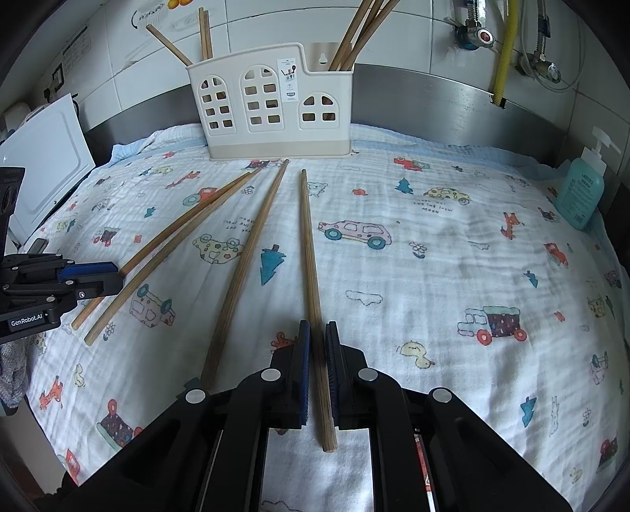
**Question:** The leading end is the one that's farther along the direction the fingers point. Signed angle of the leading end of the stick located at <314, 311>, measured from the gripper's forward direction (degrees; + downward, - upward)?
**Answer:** -36

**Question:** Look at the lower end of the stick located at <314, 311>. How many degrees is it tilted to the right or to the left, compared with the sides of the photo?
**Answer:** right by 6 degrees

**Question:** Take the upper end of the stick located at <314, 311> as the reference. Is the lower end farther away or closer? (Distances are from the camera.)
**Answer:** closer

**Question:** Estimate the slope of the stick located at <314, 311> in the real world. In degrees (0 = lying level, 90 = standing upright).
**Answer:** 1 degree

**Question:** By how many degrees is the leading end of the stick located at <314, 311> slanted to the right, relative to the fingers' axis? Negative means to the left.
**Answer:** -6

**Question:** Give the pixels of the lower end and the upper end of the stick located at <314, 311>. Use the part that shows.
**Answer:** <329, 452> and <300, 169>

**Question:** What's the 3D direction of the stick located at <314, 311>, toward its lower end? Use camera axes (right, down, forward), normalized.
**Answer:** x=0.09, y=0.74, z=-0.67

